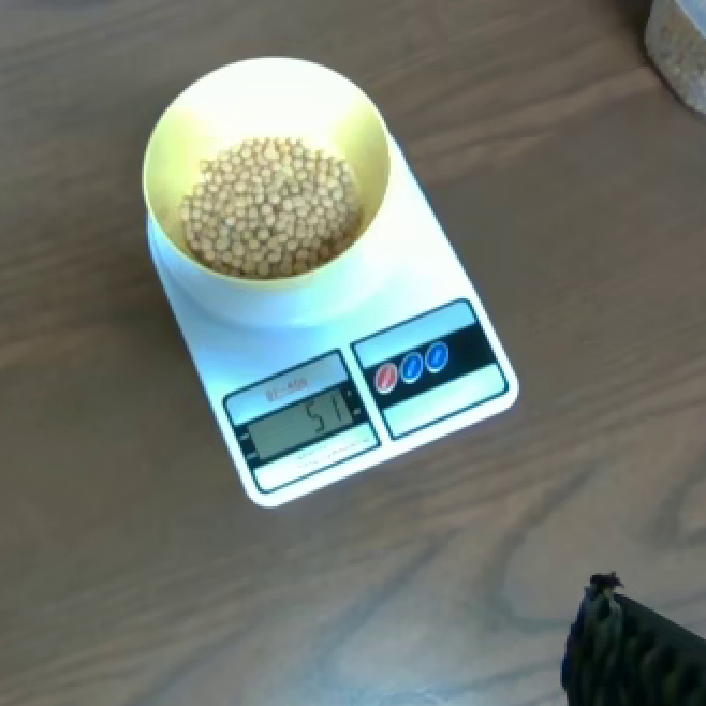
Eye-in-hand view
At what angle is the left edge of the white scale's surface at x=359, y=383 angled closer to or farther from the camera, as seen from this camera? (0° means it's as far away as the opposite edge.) 6° closer.
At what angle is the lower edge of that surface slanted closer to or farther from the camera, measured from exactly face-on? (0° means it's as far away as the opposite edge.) 9° closer.
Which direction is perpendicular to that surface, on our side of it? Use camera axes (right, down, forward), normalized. (0.10, -0.20, -0.97)
